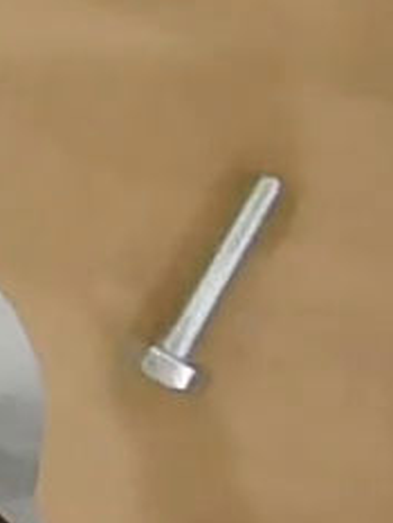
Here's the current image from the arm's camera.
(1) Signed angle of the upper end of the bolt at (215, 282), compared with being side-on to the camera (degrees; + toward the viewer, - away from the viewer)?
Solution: -3
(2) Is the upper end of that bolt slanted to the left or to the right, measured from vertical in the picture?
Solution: to the right
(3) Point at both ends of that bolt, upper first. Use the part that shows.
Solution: (275, 176) and (157, 385)
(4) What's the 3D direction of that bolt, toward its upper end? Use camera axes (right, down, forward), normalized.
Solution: [0.48, -0.88, 0.05]
